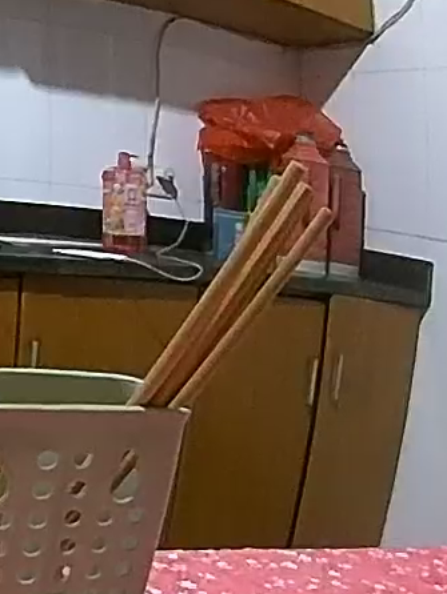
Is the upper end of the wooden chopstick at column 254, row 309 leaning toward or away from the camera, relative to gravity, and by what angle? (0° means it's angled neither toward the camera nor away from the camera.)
3 degrees toward
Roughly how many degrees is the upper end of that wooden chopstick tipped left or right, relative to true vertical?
31 degrees right
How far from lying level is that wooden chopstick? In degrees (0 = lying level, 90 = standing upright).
58 degrees
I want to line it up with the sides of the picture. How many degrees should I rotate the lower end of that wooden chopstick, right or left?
turn it 38 degrees right
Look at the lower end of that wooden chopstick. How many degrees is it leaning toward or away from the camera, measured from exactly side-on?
6 degrees away
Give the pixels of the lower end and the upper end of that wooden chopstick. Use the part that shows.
column 174, row 407 and column 328, row 209
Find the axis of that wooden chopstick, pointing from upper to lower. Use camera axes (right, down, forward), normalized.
(-0.63, 0.77, 0.12)
